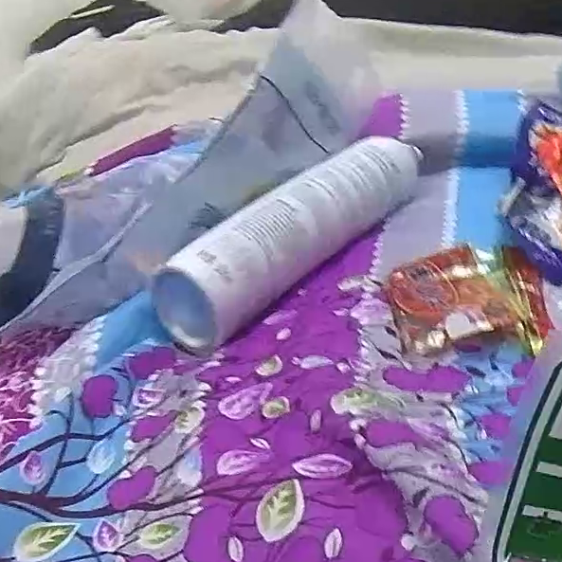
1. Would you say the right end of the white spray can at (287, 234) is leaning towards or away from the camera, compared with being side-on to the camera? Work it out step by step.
Ends: right (420, 150); left (164, 330)
Axis, left to right (right, down, forward): x=0.63, y=-0.48, z=0.61
Result: Away.
